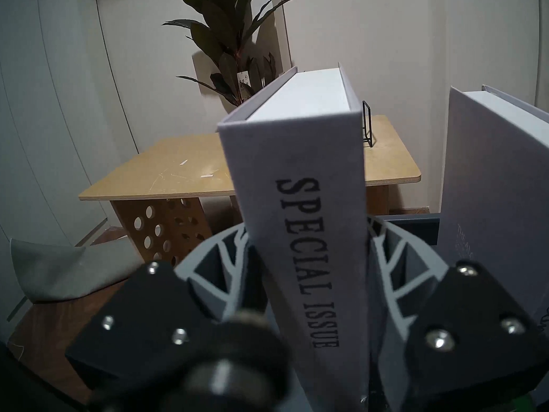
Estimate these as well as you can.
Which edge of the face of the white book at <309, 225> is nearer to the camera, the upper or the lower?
upper
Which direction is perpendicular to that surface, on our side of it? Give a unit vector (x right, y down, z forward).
x=-0.17, y=0.57, z=-0.80
